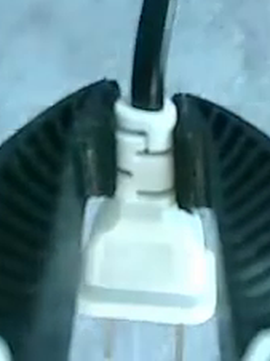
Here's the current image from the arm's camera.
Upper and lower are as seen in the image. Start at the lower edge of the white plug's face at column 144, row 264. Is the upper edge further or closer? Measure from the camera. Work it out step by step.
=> Normal (right, down, forward): (-0.08, 0.15, -0.99)
Result: closer
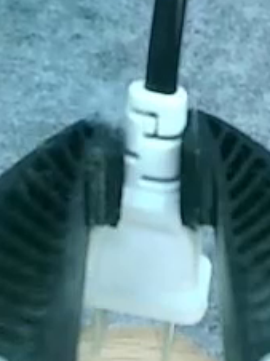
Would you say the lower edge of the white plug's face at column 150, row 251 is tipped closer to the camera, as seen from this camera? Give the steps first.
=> Normal (right, down, forward): (-0.10, 0.53, -0.84)
Result: no
